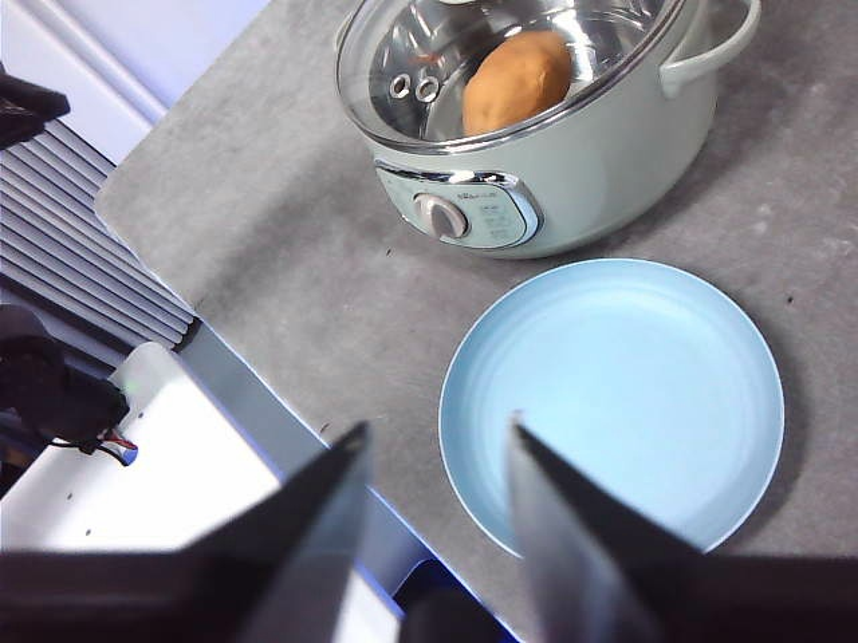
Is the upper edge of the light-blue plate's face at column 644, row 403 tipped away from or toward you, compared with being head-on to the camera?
away

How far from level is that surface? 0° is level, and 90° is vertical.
1°

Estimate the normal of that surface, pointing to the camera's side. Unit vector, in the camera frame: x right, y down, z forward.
[-0.42, -0.44, -0.79]

